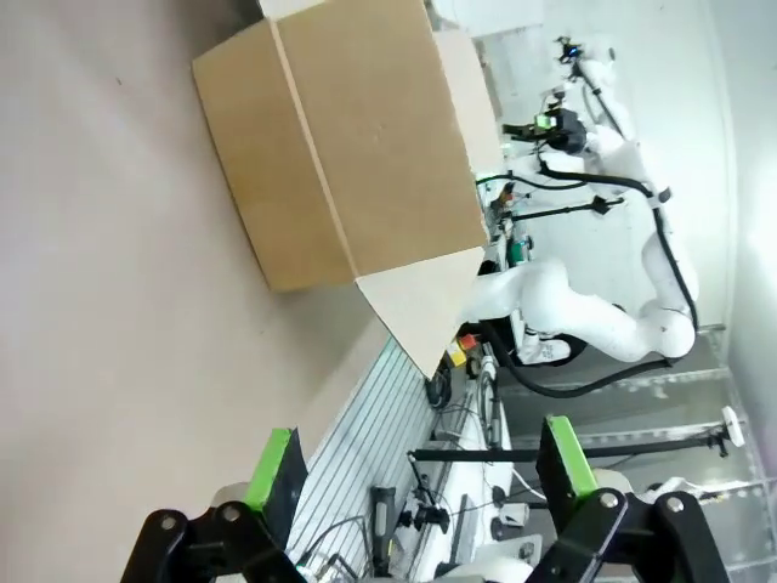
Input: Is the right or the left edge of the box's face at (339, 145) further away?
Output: the left edge
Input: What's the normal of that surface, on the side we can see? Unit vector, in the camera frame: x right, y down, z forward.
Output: (-0.20, 0.43, -0.88)
